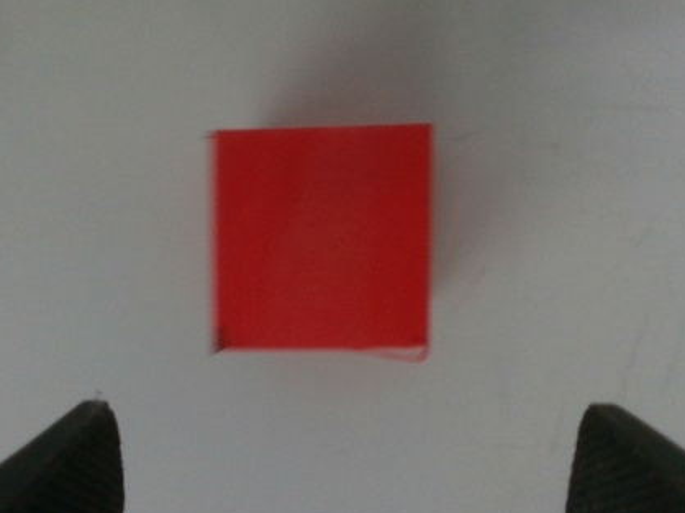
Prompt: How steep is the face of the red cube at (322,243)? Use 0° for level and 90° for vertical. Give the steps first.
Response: Normal (right, down, forward): x=-0.02, y=0.09, z=-1.00
Up: x=0.00, y=0.11, z=-0.99
Result: 1°

